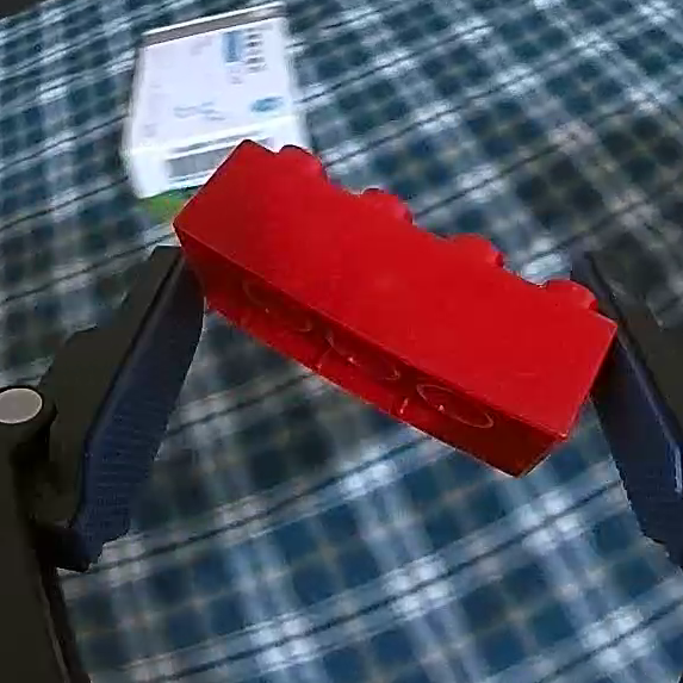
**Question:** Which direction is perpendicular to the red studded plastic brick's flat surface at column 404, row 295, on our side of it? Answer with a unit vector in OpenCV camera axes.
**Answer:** (-0.03, -0.34, -0.94)

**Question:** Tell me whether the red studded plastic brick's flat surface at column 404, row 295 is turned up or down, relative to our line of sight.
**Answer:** up

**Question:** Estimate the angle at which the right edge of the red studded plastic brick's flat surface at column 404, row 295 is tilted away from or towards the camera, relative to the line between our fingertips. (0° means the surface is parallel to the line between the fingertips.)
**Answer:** 0°

